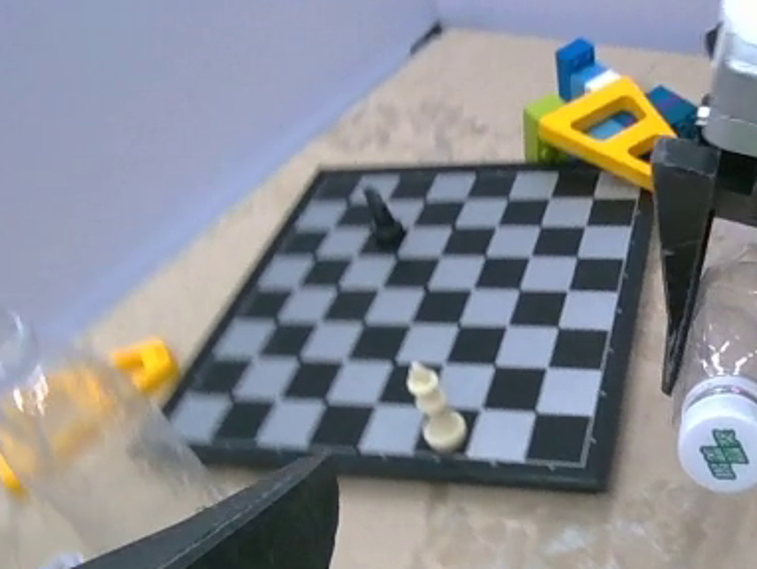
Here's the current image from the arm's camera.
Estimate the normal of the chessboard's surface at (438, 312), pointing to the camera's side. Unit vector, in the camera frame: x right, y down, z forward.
(-0.32, -0.72, -0.61)
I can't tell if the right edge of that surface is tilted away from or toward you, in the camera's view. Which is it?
toward
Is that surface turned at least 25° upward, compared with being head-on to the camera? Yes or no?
yes
